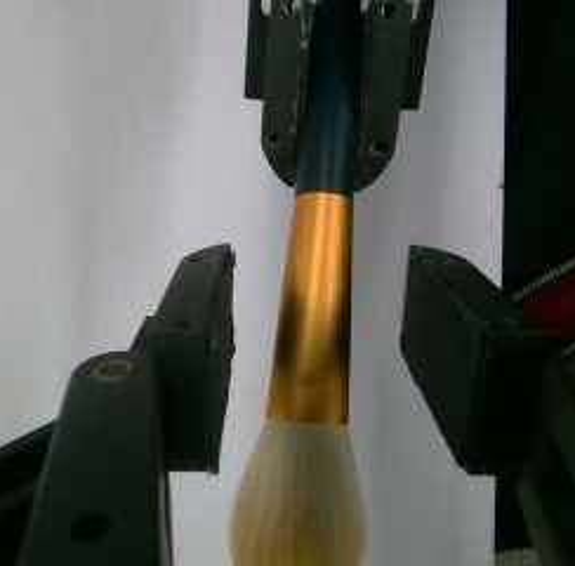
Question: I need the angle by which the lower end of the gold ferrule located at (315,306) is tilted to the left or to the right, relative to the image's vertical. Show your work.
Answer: Ends: lower (305,422); upper (325,192)
Result: 5 degrees left

